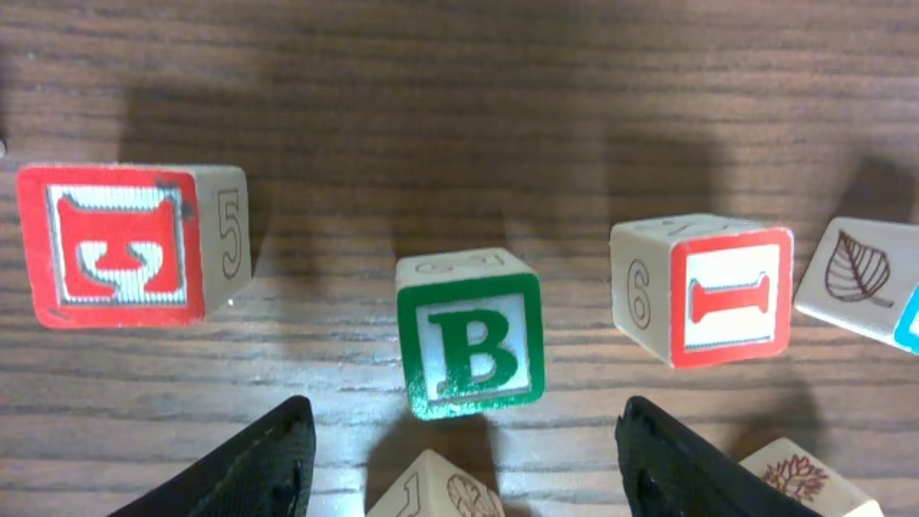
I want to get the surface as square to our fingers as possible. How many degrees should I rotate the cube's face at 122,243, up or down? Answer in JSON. {"turn": "down", "degrees": 15}
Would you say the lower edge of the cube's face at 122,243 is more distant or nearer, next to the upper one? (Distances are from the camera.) more distant
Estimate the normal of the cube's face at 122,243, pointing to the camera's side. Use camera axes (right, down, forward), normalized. x=0.13, y=0.19, z=-0.97
